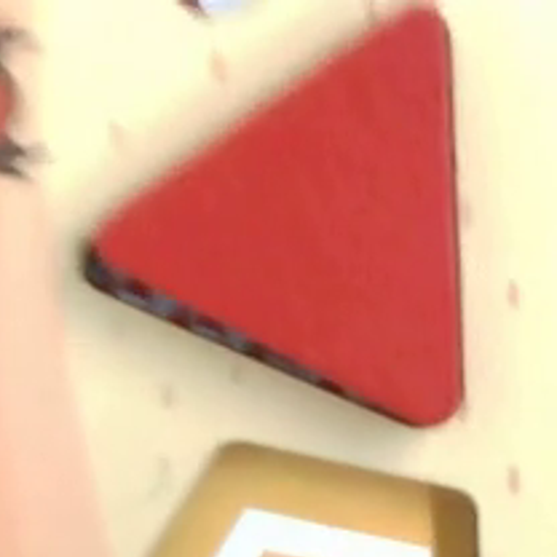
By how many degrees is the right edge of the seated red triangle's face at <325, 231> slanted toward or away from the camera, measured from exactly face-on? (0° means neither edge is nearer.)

Away from the camera by 3°

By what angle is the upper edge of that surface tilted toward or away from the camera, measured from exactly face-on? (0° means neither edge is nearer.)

Away from the camera by 6°

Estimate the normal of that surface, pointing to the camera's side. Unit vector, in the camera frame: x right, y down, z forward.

(0.03, -0.08, -1.00)

